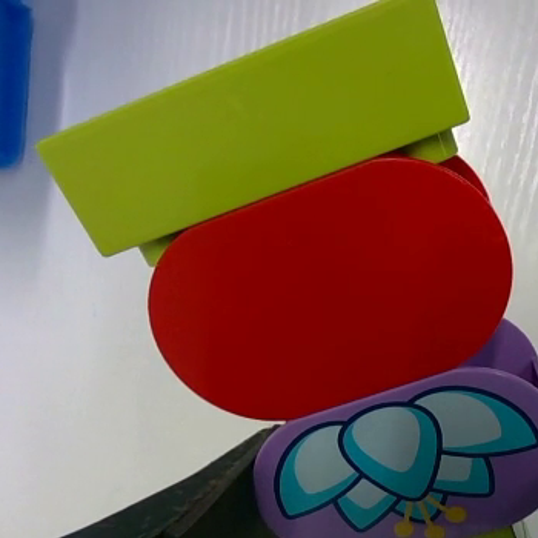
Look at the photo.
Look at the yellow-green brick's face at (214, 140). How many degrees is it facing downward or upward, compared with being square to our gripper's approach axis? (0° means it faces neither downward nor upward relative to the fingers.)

upward by 22°

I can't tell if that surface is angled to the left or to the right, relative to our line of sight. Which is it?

to the left

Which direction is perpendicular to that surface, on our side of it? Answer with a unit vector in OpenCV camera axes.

[-0.20, 0.32, -0.92]

